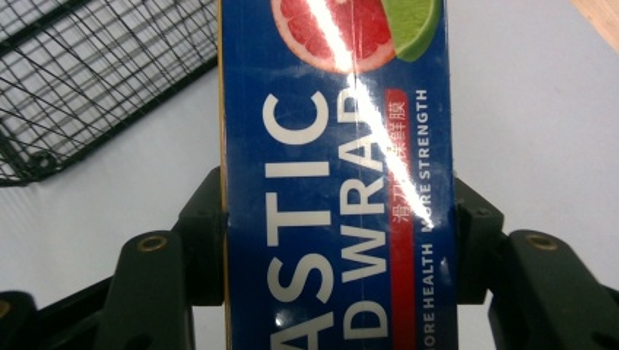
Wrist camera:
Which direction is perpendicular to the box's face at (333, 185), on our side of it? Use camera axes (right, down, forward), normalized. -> (0.02, -0.02, -1.00)
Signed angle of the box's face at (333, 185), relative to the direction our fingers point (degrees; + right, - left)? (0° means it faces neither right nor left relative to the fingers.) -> 1
